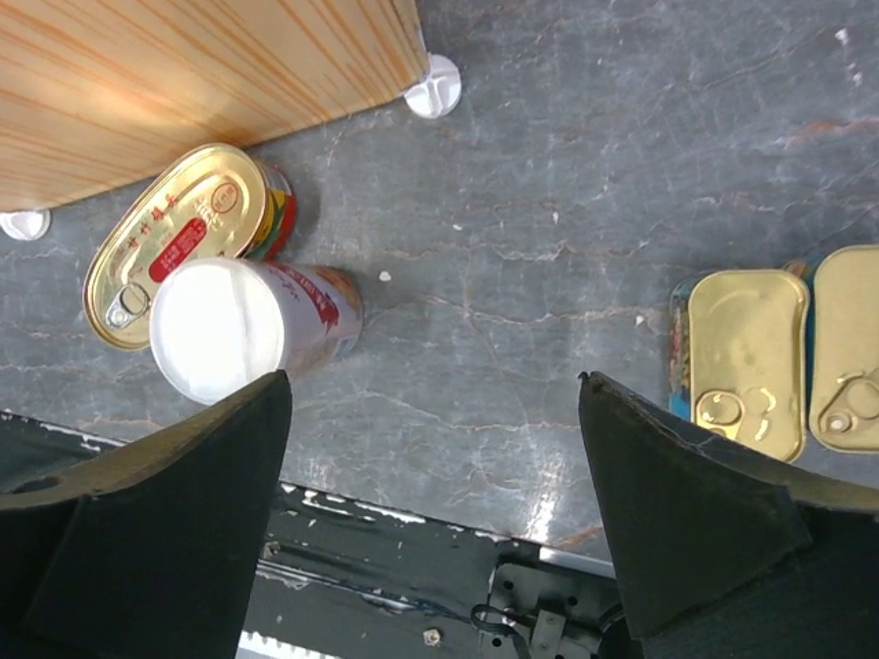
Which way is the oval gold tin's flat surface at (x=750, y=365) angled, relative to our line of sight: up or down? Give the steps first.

Normal (right, down, forward): (-0.14, 0.10, -0.99)
Result: Down

